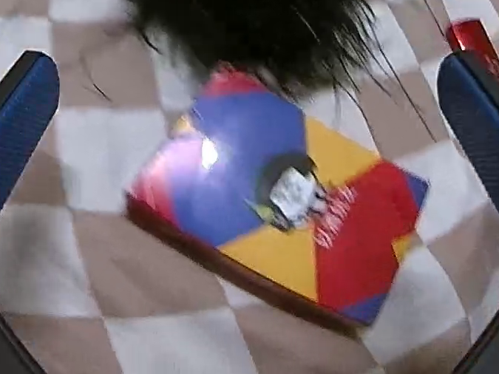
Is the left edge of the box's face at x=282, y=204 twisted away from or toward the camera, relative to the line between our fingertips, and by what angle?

14° toward the camera.

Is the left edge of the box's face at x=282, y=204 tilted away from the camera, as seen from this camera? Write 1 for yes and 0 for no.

0

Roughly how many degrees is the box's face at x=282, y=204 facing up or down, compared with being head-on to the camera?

12° up.

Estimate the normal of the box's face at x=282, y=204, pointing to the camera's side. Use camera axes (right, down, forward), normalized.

[0.26, -0.23, -0.94]

